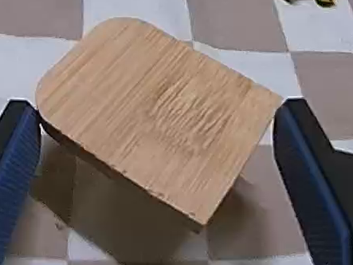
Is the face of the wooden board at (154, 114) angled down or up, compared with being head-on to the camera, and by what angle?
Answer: 24 degrees up
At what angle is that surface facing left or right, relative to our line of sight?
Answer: 0 degrees
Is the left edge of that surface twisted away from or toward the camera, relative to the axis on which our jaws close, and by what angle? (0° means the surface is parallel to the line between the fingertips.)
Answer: 1 degree away from the camera
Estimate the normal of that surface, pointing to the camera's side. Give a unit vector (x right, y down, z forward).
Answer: (0.04, -0.37, -0.93)
